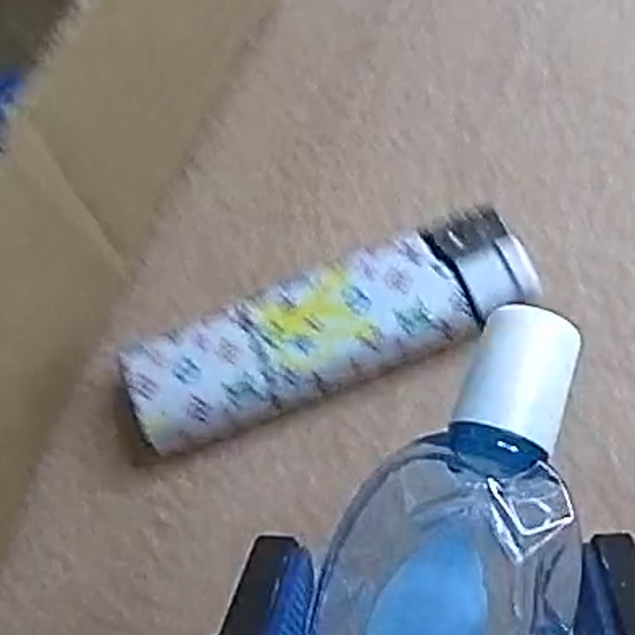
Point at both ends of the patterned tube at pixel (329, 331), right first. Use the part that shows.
(526, 247) and (133, 415)
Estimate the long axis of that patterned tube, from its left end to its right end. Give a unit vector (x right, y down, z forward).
x=0.92, y=-0.39, z=-0.01
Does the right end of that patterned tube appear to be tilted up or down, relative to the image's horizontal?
Up.
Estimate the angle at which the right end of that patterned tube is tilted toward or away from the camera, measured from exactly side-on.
0°.
